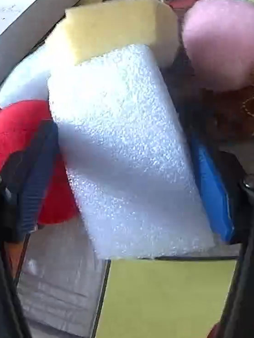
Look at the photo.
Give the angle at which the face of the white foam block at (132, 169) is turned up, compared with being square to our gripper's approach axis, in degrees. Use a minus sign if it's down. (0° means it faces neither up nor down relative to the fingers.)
36

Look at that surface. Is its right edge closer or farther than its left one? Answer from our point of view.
Closer

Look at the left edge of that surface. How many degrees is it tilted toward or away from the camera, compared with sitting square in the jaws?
Away from the camera by 16°

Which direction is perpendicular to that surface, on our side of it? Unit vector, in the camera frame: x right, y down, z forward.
[-0.25, 0.04, -0.97]

